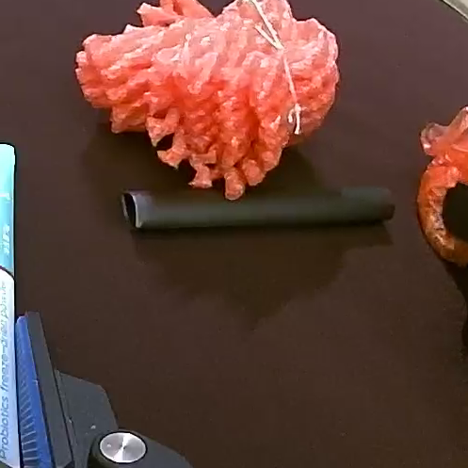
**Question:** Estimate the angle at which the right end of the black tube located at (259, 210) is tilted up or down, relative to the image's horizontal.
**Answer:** 2° up

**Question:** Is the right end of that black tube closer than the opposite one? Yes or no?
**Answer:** no

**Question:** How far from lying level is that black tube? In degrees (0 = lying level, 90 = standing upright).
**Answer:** 0°

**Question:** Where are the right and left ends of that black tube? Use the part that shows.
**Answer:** (394, 206) and (123, 214)

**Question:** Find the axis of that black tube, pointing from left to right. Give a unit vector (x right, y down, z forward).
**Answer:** x=0.87, y=-0.03, z=0.49

